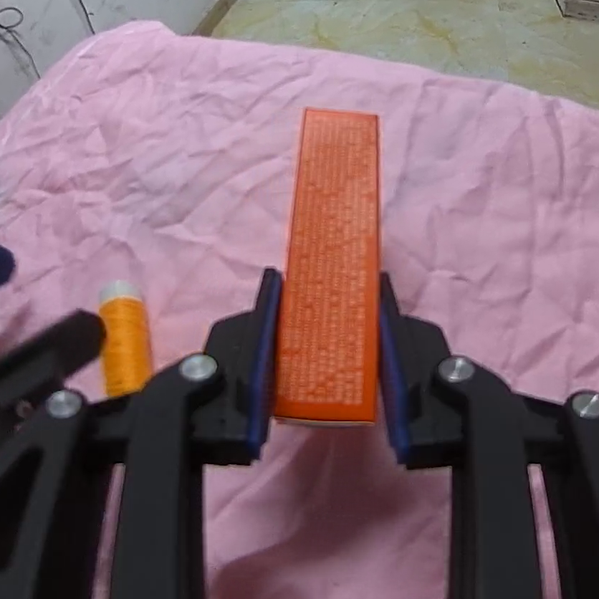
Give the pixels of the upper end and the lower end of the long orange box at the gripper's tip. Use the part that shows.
column 341, row 110 and column 320, row 423
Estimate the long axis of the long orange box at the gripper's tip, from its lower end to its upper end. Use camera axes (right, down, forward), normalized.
[0.09, -0.96, 0.26]
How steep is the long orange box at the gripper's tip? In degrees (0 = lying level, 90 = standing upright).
7°
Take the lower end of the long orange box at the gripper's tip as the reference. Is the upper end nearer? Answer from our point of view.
no
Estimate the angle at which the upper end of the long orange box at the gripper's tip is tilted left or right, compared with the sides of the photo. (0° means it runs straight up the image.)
4° right
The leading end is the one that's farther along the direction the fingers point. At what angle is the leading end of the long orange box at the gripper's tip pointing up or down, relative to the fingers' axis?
44° up
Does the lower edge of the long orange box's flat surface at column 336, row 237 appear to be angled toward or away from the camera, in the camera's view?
toward the camera
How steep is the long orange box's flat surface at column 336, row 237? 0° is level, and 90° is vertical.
12°
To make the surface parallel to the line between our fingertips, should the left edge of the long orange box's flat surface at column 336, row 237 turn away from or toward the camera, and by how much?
turn it 1° away from the camera
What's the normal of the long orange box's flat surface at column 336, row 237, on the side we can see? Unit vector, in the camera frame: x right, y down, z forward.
[-0.03, -0.28, -0.96]
